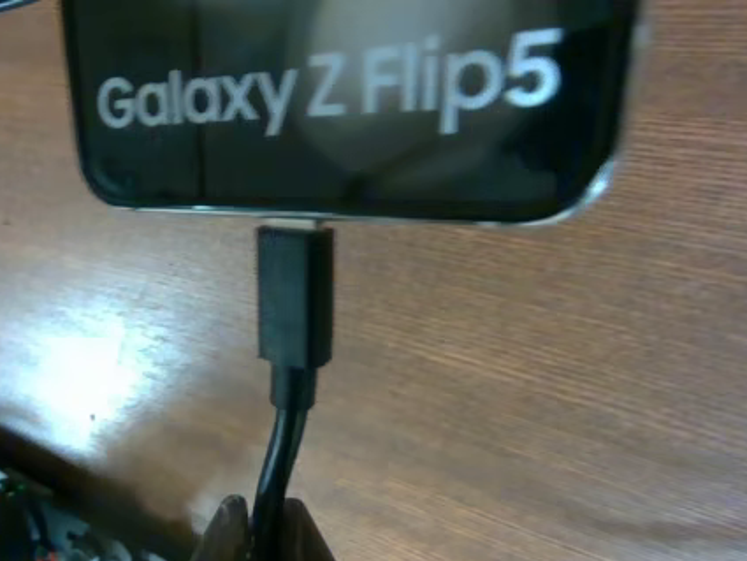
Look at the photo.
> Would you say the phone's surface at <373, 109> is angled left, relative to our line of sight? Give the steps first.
Normal (right, down, forward): x=-0.30, y=0.21, z=-0.93
Result: Yes.
